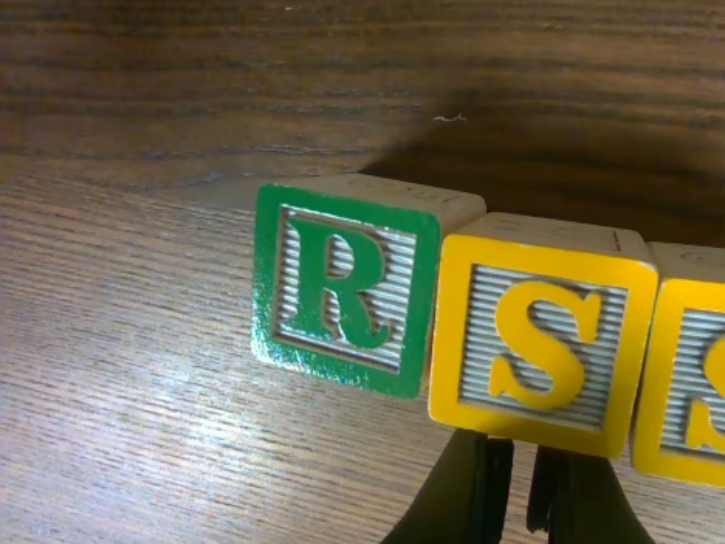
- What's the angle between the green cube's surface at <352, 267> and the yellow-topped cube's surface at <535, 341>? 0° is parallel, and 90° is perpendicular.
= 1 degree
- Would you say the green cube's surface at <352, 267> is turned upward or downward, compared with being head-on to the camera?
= Downward
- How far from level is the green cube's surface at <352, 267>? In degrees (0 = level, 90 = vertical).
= 0 degrees
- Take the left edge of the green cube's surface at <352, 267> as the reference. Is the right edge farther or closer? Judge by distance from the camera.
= Closer
